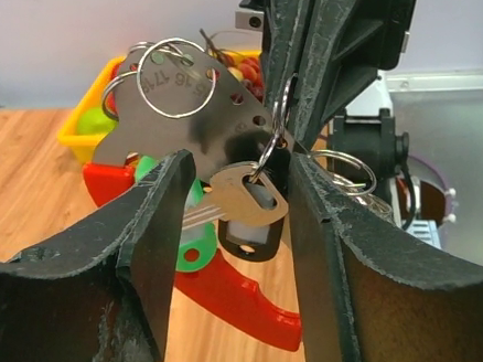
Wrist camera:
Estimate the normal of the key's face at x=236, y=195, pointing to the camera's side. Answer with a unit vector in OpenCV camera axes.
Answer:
x=-0.22, y=0.54, z=-0.81
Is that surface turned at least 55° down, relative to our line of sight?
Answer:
no
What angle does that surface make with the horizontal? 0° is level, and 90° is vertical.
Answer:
78°
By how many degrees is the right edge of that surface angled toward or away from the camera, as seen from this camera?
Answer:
16° toward
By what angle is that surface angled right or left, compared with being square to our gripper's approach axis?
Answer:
15° left
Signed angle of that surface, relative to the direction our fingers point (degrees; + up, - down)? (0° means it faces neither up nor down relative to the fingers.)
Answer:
26
